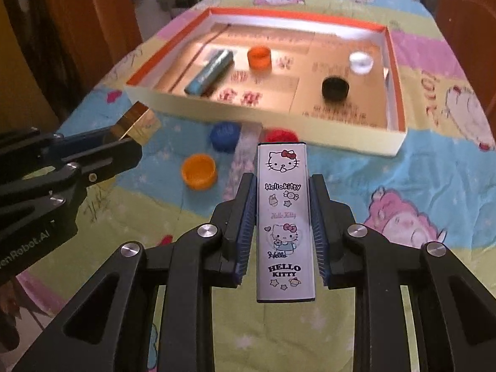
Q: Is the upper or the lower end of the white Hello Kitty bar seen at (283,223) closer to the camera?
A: the lower end
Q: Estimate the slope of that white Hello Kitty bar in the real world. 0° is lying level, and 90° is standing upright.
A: 12 degrees
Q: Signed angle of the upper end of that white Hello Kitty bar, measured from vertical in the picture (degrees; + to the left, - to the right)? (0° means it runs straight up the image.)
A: 3
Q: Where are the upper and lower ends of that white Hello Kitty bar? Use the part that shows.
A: (279,142) and (287,302)
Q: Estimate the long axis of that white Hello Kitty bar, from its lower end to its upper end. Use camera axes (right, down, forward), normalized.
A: x=0.01, y=-0.95, z=0.31
